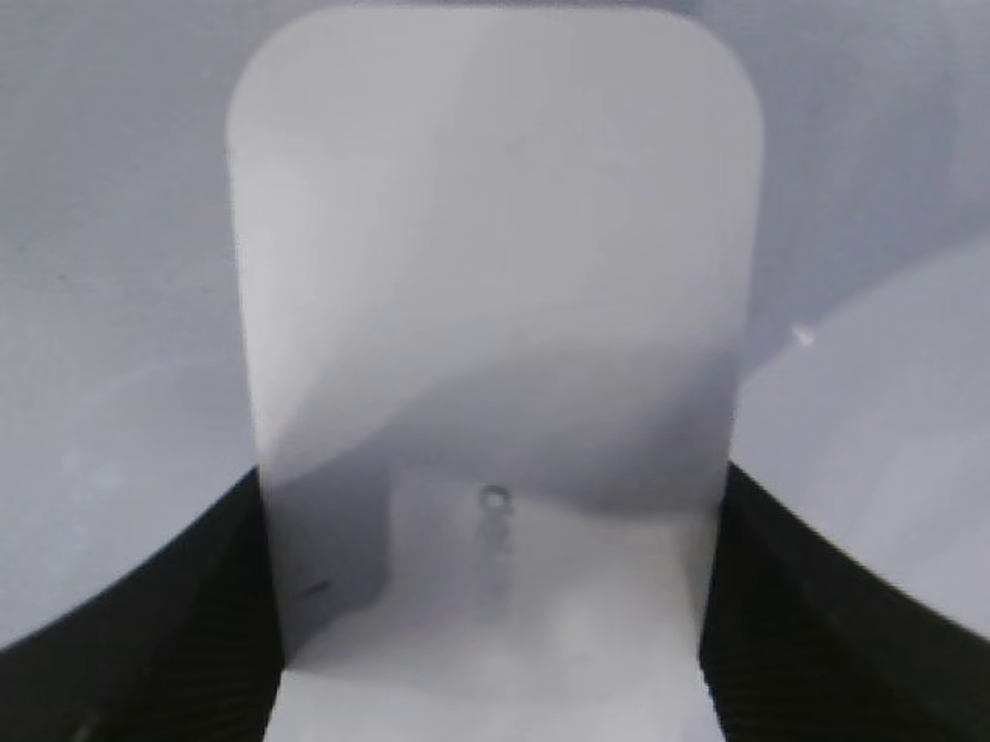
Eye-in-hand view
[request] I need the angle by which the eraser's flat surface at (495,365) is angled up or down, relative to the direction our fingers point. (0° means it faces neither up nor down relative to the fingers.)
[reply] 6 degrees up
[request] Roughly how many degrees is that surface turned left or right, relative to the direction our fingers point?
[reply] 1 degree left
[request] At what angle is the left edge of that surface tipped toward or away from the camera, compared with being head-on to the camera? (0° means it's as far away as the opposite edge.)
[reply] 0 degrees
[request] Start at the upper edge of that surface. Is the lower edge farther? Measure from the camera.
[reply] Yes
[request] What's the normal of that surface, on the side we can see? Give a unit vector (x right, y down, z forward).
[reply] x=0.01, y=0.35, z=-0.94
